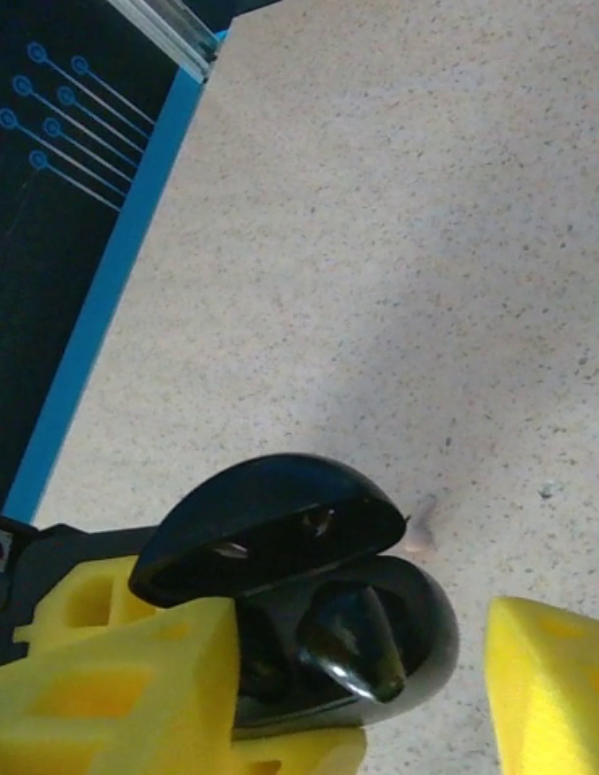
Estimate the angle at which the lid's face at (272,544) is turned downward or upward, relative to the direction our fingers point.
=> down by 16°
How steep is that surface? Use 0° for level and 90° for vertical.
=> 73°
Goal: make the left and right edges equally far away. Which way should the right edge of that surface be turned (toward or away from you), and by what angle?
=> turn it toward me by 2°
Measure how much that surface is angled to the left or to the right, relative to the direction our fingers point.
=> right by 6°
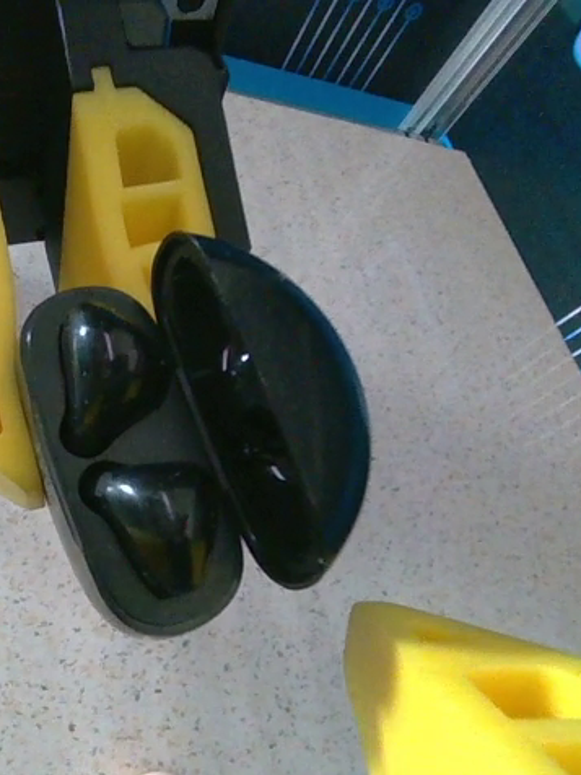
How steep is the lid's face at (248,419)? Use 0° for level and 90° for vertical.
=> 86°
